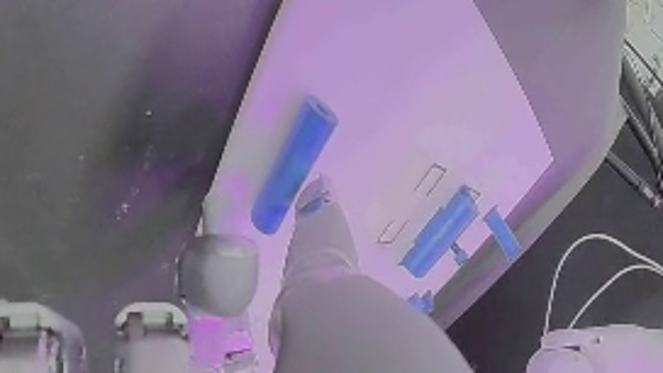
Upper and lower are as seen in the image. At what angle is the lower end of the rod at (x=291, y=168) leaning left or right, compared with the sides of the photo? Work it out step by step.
Ends: lower (x=258, y=229); upper (x=325, y=107)
Result: 28 deg left
